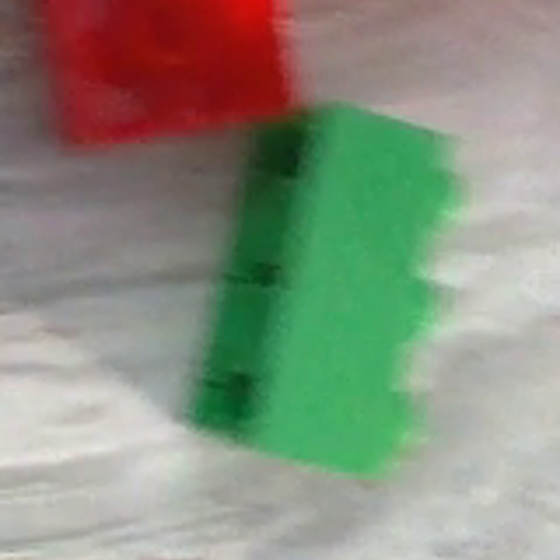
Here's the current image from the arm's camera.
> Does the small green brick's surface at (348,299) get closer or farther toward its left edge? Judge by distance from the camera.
Closer.
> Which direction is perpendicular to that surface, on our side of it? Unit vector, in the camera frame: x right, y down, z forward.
[0.36, 0.01, -0.93]
